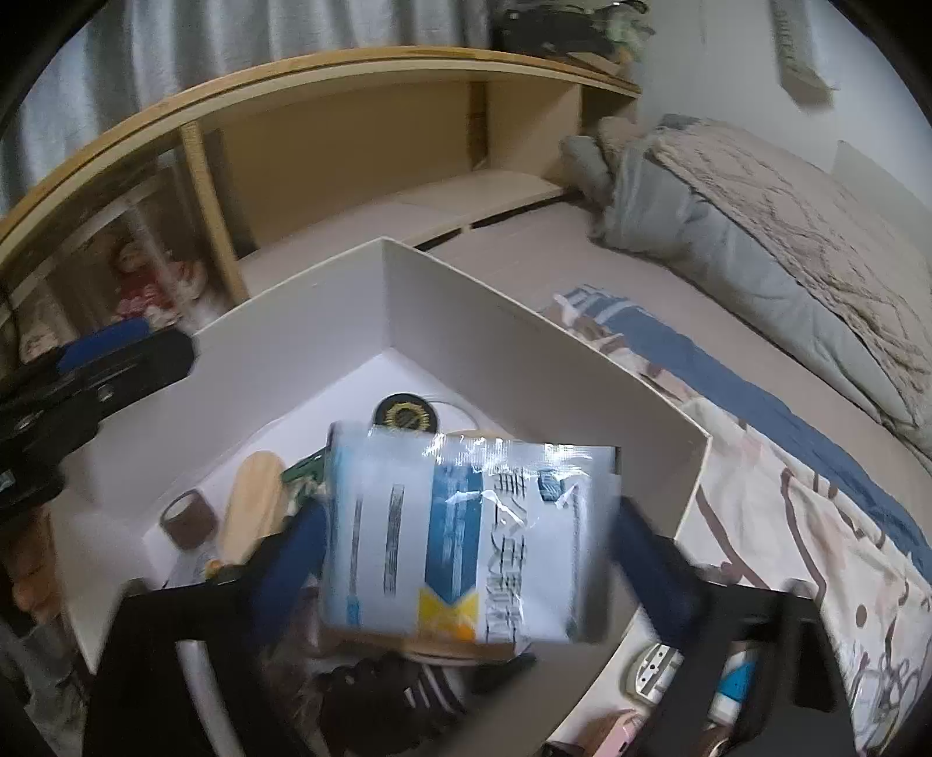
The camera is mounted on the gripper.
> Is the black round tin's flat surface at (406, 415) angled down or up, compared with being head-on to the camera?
up
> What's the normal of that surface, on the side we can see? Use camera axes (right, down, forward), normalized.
x=0.19, y=-0.65, z=-0.73
